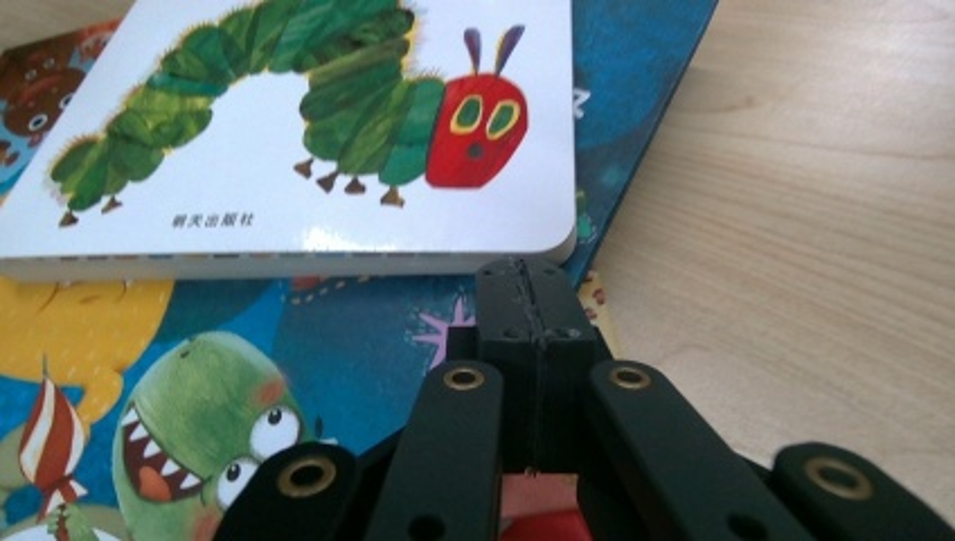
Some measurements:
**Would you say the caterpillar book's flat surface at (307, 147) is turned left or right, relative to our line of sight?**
left

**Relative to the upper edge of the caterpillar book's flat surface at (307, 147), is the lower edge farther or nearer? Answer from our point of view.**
nearer

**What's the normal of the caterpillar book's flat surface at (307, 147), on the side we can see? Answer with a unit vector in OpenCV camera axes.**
[-0.16, -0.48, -0.86]

